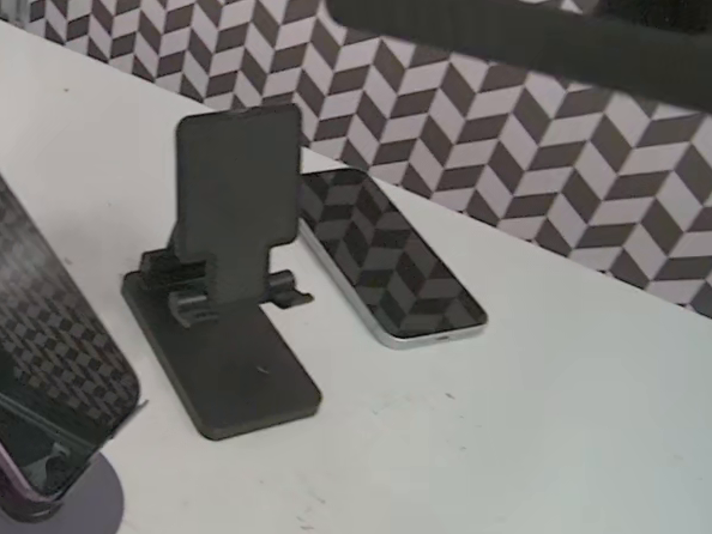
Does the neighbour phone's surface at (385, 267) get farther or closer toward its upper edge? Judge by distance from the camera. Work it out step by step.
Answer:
Normal (right, down, forward): x=0.27, y=-0.73, z=-0.63
Result: Farther
